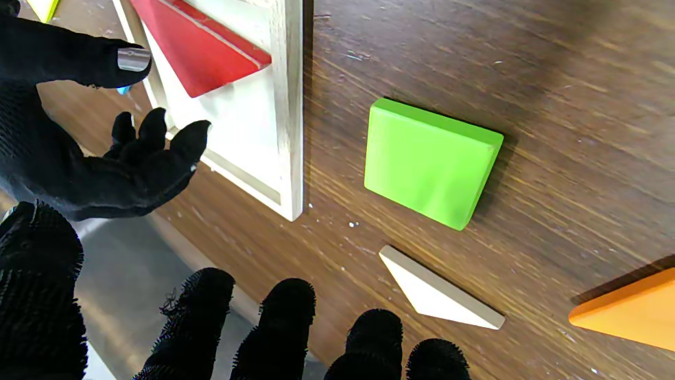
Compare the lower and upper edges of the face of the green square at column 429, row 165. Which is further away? Lower
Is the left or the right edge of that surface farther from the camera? Left
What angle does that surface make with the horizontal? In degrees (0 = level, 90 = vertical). 0 degrees
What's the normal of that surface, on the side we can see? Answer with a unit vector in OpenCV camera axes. [-0.59, 0.59, -0.55]
